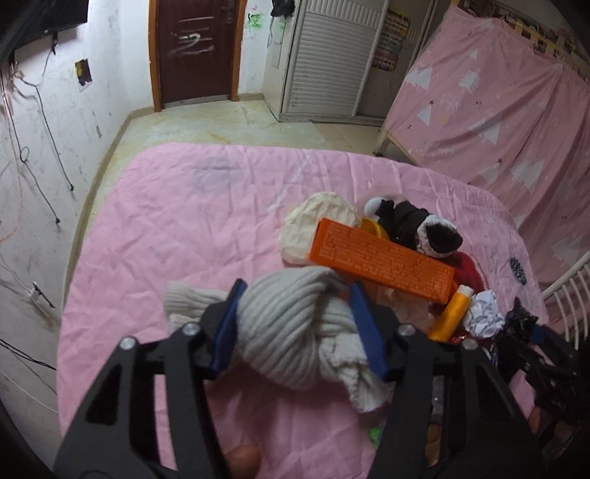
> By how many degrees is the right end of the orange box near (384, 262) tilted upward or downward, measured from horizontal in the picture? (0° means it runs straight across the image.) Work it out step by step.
Ends: right (453, 287); left (314, 237)
Result: downward by 20°
